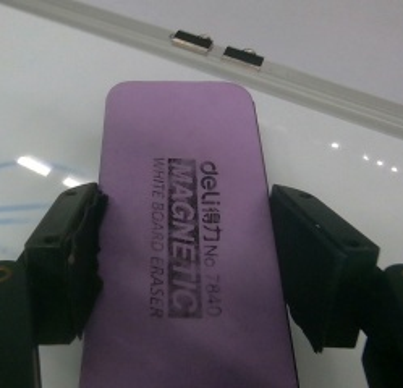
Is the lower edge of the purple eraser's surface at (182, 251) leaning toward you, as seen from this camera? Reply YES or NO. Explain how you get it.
Normal (right, down, forward): (0.13, -0.41, -0.90)
Result: YES
